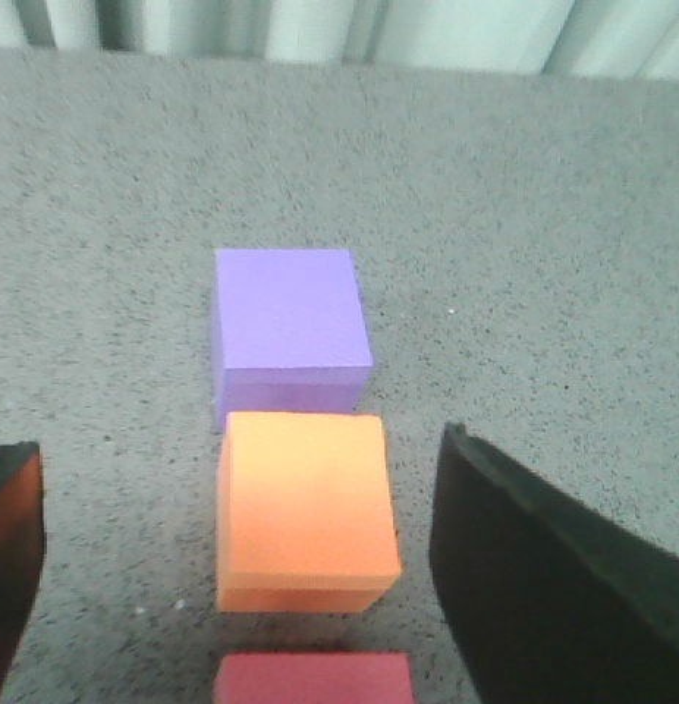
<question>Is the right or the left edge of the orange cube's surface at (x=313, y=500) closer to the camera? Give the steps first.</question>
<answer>Normal (right, down, forward): [0.20, -0.52, -0.83]
Result: left</answer>
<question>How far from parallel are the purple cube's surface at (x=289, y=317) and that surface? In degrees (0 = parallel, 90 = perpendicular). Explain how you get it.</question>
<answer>Normal (right, down, forward): [0.20, -0.52, -0.83]
Other normal: [0.20, -0.52, -0.83]
Result: 1 degree</answer>
